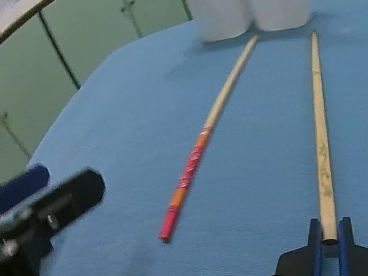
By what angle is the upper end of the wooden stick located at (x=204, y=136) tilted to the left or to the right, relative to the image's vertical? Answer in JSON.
{"direction": "right", "degrees": 24}
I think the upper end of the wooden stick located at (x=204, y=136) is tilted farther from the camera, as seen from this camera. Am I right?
Yes
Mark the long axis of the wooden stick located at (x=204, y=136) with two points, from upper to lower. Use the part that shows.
(x=256, y=35) and (x=163, y=241)
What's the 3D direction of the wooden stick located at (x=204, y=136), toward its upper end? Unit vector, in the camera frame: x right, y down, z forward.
[0.37, -0.71, 0.60]
